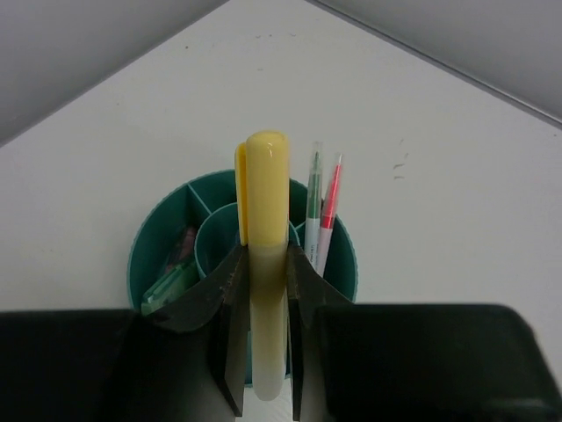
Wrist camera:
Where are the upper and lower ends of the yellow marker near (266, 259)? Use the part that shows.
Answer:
(259, 131) and (273, 400)
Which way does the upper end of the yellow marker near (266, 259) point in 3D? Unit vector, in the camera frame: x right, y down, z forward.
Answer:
x=-0.03, y=-0.94, z=-0.35
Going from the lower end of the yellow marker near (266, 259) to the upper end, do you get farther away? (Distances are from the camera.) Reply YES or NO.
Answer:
NO
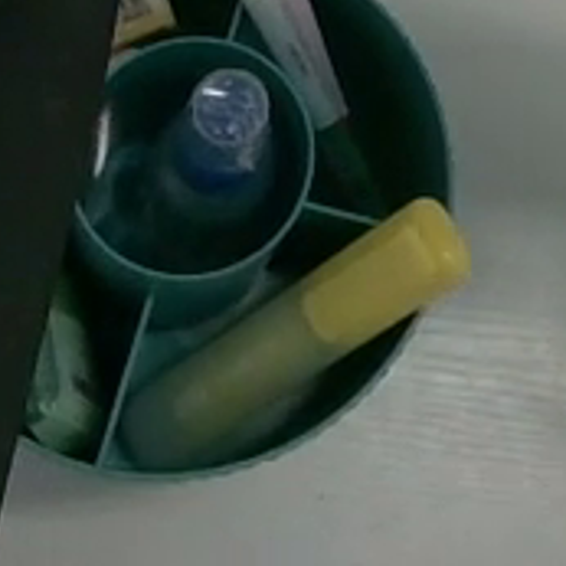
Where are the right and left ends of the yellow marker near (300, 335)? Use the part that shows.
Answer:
(455, 225) and (132, 455)
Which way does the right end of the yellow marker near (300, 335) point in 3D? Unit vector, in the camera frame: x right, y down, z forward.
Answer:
x=0.72, y=-0.49, z=-0.50
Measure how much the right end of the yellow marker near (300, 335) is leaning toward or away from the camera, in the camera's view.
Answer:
31° toward.
